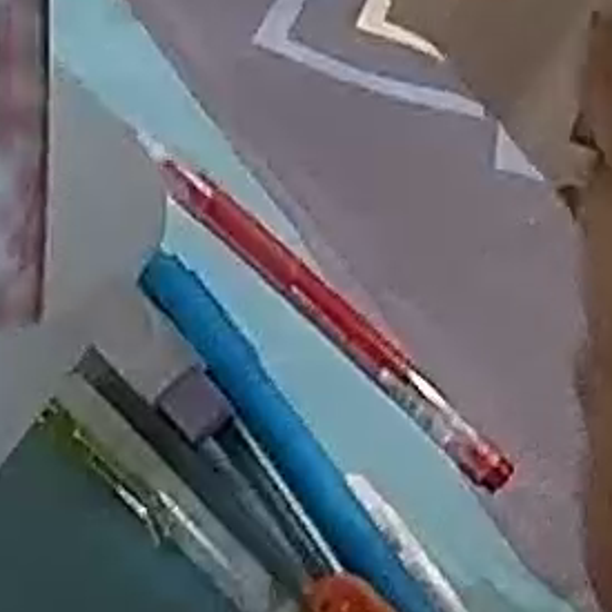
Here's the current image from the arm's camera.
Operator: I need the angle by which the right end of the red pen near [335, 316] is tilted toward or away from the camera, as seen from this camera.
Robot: toward the camera by 1 degree
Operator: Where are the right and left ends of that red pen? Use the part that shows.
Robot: [505, 483] and [157, 154]
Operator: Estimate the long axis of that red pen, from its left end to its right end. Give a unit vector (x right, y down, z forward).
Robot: [0.75, 0.66, -0.04]
